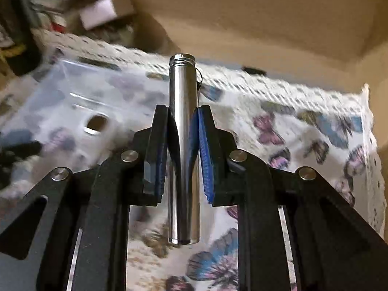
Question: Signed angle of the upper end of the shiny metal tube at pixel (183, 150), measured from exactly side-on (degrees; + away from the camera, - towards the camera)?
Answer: 7

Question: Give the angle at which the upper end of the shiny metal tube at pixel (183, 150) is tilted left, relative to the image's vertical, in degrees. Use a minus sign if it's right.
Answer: 2

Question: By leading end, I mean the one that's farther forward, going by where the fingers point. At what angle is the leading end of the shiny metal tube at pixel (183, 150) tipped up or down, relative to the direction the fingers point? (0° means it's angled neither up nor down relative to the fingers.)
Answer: 46° up.

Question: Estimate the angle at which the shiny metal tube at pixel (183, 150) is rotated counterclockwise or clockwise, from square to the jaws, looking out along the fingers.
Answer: 2° counterclockwise.

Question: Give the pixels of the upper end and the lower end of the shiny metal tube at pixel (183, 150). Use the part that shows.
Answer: (181, 53) and (186, 244)

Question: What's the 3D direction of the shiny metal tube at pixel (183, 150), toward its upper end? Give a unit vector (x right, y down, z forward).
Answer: x=-0.04, y=-0.99, z=0.12

